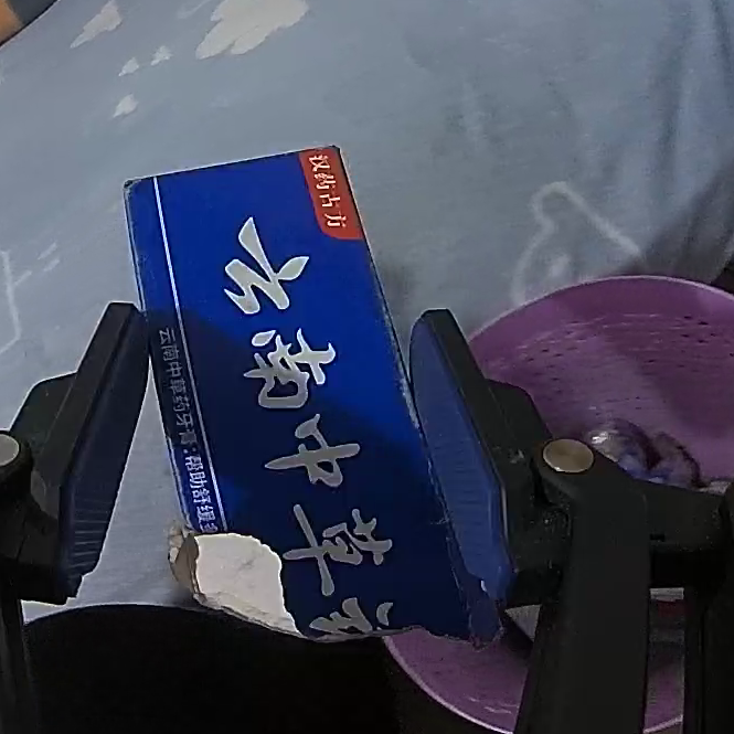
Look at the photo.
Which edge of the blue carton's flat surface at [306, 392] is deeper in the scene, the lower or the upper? the upper edge
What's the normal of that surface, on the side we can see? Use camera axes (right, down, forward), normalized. (0.09, -0.25, -0.96)
